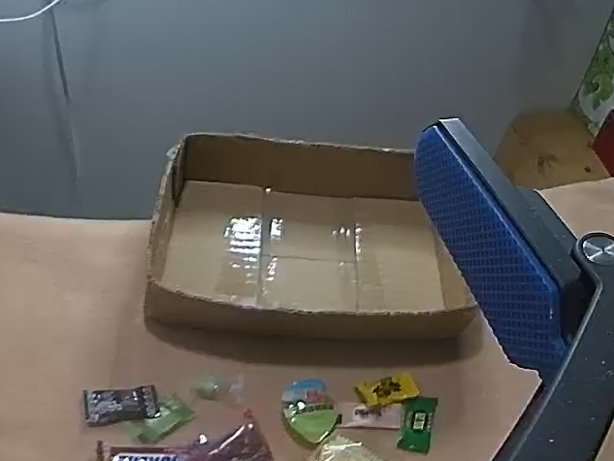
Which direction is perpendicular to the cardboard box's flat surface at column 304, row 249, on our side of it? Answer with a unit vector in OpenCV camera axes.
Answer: (0.19, -0.61, -0.77)
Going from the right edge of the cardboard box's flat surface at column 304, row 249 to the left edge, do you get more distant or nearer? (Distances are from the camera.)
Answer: nearer
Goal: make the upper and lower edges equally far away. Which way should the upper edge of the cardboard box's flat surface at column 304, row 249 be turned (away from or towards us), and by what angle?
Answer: turn it 37 deg towards us
